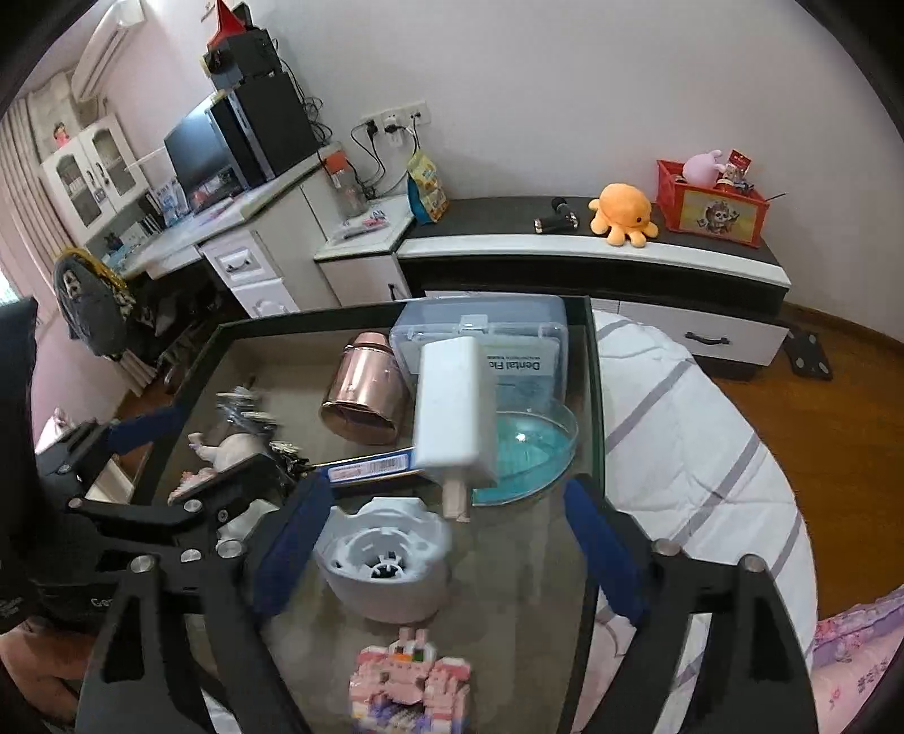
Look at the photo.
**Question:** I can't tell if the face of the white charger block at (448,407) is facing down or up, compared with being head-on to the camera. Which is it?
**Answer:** up

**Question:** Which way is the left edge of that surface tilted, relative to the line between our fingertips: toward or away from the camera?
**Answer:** away from the camera

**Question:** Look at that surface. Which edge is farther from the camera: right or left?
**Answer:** the left edge

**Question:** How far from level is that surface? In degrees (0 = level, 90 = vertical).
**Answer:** 5°

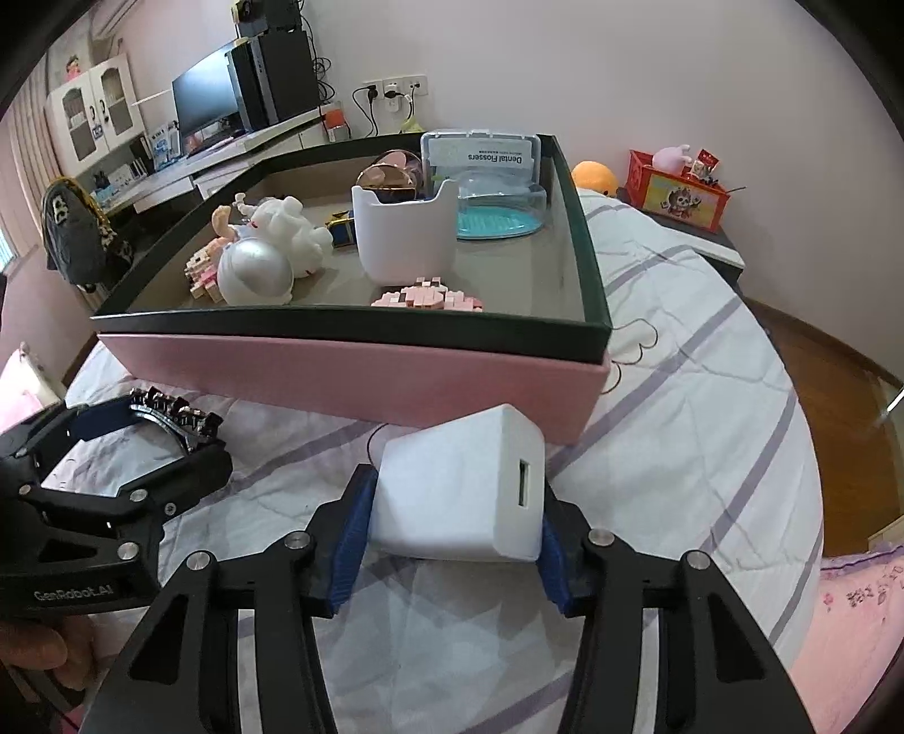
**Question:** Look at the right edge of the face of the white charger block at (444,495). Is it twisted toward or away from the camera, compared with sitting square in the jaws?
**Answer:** toward the camera

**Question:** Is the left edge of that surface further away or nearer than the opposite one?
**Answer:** further away

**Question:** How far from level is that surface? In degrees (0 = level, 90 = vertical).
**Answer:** 34°

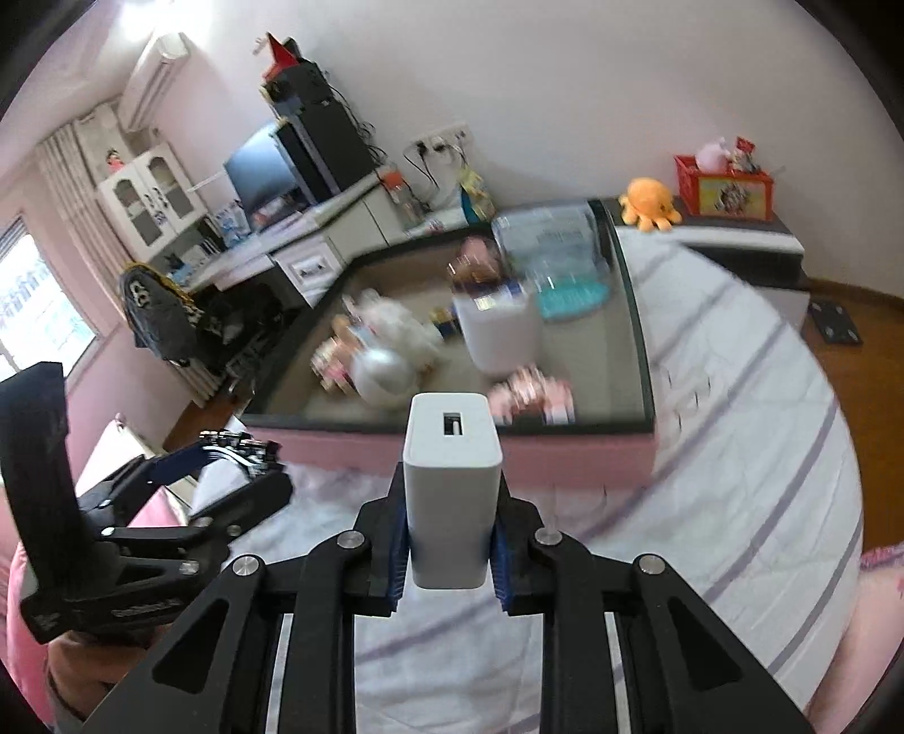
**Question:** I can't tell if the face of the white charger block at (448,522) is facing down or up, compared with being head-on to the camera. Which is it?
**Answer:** down

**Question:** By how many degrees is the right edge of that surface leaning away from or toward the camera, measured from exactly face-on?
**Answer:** toward the camera by 2°

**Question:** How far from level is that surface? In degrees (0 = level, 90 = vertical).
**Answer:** 69°

